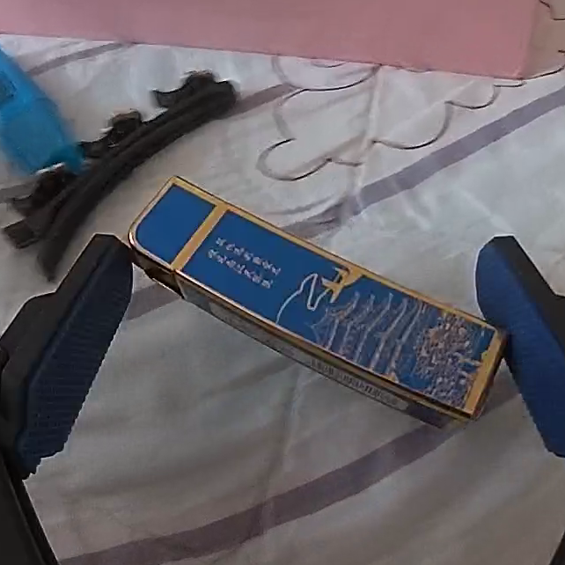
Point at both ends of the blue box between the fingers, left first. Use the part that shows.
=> [141, 210] and [491, 387]
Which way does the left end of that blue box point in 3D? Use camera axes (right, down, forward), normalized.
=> x=-0.86, y=-0.46, z=0.21
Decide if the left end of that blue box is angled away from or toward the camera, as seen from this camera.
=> Away.
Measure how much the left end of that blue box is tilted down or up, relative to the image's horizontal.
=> 27 degrees up.
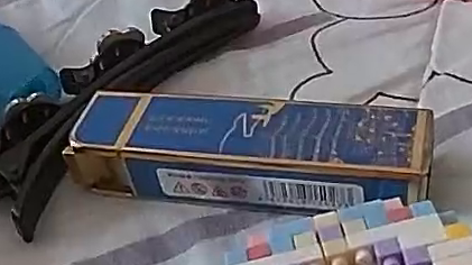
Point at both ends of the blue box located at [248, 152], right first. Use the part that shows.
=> [432, 163] and [66, 142]
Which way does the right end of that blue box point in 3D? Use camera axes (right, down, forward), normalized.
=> x=0.95, y=0.05, z=-0.31
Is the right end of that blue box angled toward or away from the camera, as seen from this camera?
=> Toward.
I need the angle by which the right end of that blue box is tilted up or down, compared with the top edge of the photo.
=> 3 degrees down.
